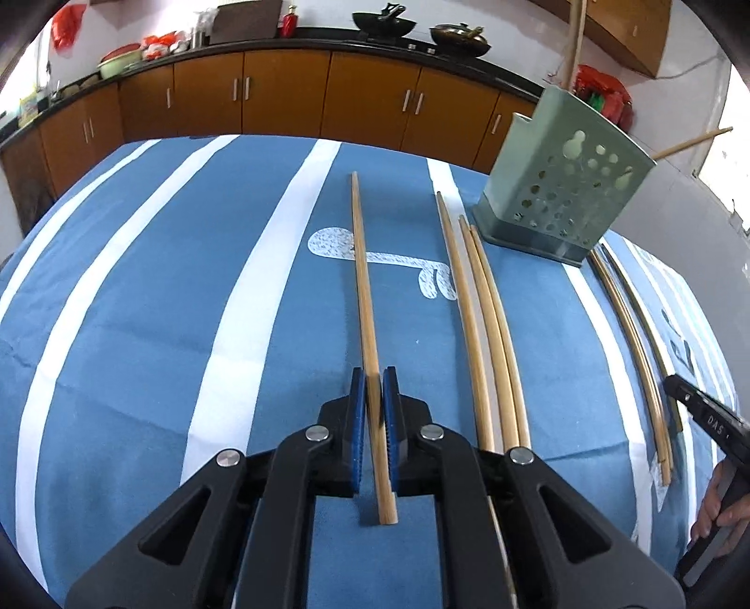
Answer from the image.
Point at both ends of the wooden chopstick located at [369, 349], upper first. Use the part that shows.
[353, 172] and [387, 524]
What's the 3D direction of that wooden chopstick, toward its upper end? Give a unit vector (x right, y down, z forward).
[-0.09, -0.78, 0.61]
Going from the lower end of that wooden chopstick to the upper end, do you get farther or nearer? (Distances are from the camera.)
farther
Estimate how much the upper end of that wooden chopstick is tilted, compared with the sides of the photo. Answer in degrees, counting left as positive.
5
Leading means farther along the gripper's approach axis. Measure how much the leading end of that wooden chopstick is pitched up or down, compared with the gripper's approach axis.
36° up
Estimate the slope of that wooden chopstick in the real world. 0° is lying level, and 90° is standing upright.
0°
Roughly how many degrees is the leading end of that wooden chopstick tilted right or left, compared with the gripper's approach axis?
6° left
